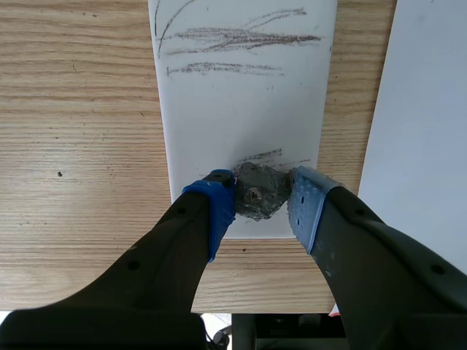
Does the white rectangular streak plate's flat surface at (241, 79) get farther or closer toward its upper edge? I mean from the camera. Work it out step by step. Normal (right, down, forward): [-0.01, 0.45, -0.89]
Result: Closer
